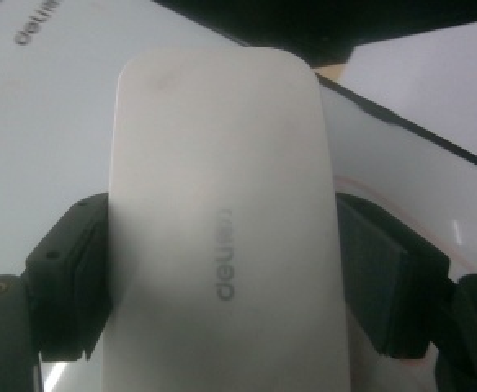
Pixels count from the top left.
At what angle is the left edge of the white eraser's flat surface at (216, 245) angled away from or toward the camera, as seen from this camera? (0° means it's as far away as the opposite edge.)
4 degrees toward the camera
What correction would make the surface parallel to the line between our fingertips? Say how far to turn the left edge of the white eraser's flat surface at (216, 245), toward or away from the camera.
0 degrees
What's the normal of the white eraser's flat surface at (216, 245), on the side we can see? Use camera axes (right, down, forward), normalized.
x=0.13, y=-0.24, z=-0.96
